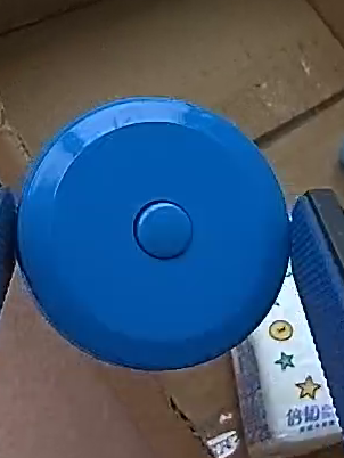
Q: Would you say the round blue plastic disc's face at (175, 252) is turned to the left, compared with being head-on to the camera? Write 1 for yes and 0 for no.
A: 0
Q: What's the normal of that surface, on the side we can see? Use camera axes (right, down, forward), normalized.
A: (0.22, -0.02, -0.98)
